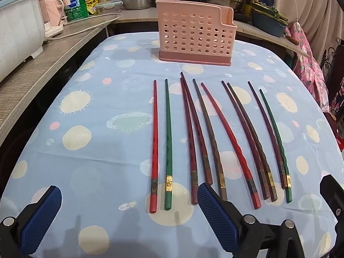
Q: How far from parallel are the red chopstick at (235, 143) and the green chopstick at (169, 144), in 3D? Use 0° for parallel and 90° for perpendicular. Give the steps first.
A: Ends: upper (201, 82); lower (258, 208)
Axis, lower to upper (right, down, forward): [-0.21, -0.75, 0.63]
Other ends: upper (165, 79); lower (167, 210)
Other axis, lower to upper: [-0.03, -0.75, 0.66]
Result: 10°
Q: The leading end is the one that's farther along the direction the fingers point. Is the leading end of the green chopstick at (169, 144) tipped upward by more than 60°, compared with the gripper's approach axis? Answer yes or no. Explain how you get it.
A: Ends: upper (165, 79); lower (167, 210)
Axis, lower to upper (right, down, forward): [-0.03, -0.75, 0.66]
Fingers: [-0.26, -0.22, 0.94]
Result: No
